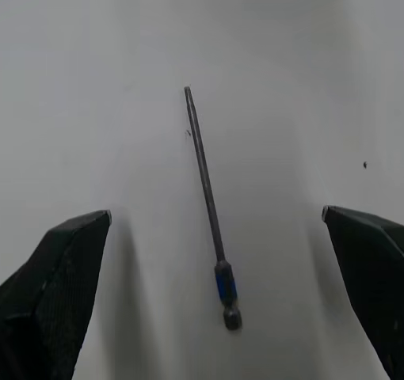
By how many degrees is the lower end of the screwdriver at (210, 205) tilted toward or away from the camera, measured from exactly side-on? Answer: toward by 8°
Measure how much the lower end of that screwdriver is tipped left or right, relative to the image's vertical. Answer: right by 11°
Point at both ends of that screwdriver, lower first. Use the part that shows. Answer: (235, 330) and (187, 86)
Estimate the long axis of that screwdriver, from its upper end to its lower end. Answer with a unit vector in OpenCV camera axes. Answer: [0.19, 0.97, -0.17]
